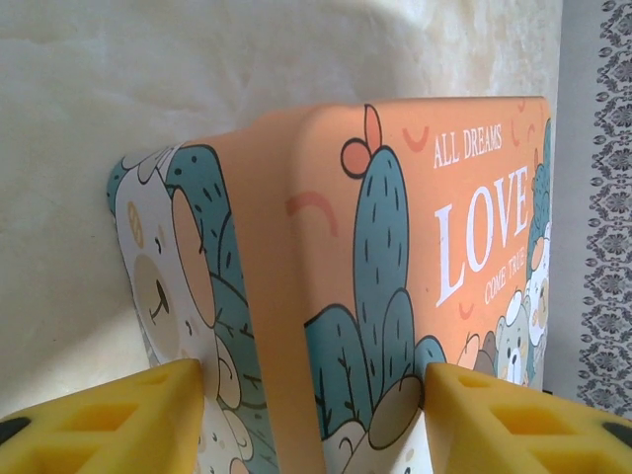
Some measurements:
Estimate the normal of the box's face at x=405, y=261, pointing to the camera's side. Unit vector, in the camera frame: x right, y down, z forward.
(0.75, 0.05, -0.66)
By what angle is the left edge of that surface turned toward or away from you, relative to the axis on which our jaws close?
48° toward me
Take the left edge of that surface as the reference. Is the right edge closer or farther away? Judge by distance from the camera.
Farther away
